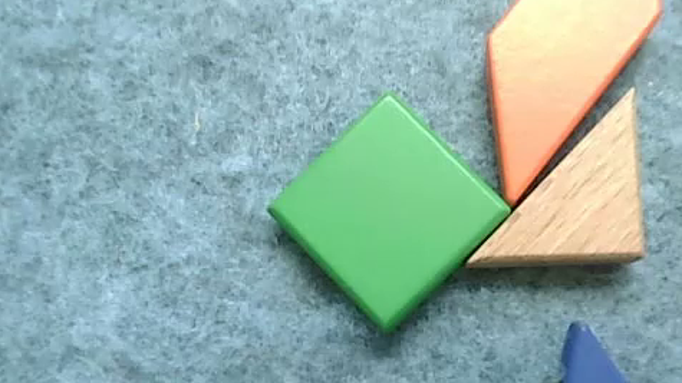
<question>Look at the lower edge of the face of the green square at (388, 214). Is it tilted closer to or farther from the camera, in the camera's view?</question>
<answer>closer</answer>
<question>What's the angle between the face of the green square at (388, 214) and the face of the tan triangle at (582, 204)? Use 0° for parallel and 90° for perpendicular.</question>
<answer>1 deg</answer>
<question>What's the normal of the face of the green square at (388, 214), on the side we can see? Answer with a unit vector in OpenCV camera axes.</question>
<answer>[-0.13, -0.28, -0.95]</answer>
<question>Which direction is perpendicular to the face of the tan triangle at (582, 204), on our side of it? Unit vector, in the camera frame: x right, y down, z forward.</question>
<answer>[-0.12, -0.29, -0.95]</answer>
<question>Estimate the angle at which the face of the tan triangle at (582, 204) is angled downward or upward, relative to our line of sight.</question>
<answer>16 deg up</answer>
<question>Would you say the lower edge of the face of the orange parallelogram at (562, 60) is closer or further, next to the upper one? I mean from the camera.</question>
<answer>closer</answer>
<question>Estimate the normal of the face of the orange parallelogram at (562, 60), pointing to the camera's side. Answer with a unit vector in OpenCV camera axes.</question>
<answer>[-0.15, -0.24, -0.96]</answer>
